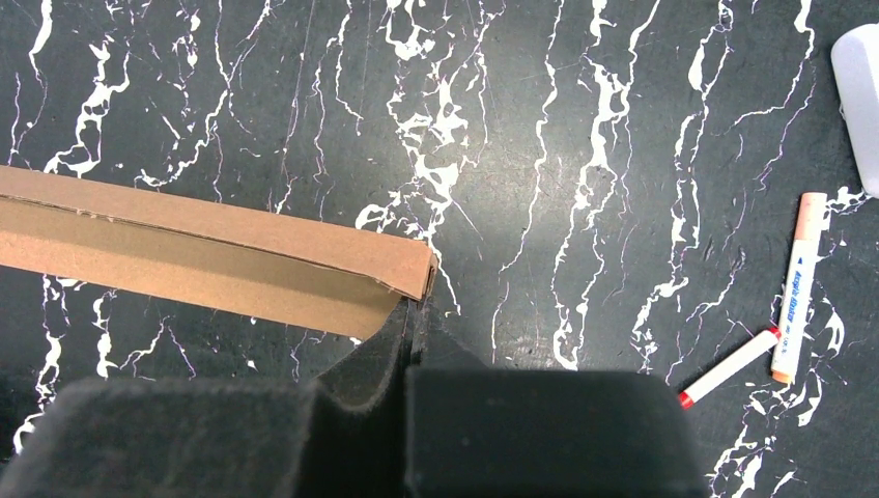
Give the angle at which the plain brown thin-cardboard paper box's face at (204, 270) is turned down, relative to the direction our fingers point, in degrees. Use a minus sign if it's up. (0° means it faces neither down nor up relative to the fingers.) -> -29
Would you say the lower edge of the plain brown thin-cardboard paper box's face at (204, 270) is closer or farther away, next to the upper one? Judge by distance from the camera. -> Farther away.
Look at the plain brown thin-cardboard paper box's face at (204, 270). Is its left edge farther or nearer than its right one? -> Farther.
